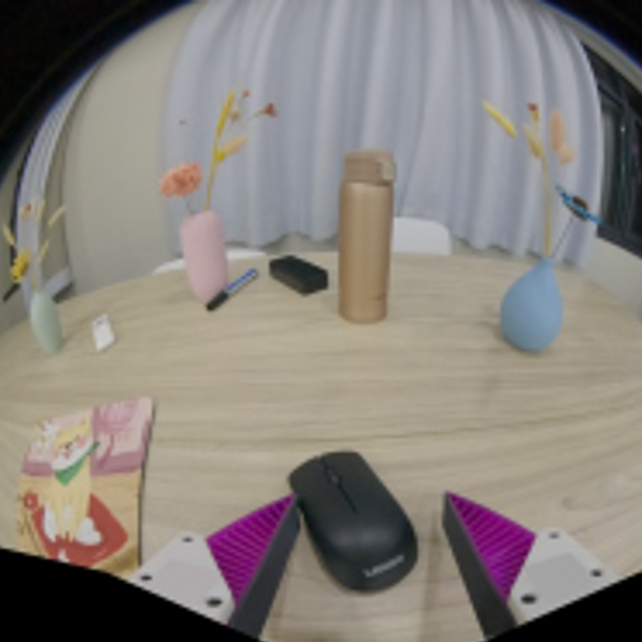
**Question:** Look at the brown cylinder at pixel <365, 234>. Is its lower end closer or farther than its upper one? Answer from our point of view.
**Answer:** farther

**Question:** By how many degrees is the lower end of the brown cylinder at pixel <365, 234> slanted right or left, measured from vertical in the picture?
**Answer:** left by 2°

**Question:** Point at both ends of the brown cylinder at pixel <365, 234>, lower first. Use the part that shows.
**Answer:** <362, 322> and <369, 149>

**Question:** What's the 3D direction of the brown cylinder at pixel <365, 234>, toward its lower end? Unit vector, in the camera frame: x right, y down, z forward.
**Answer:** [0.05, 0.88, 0.48]

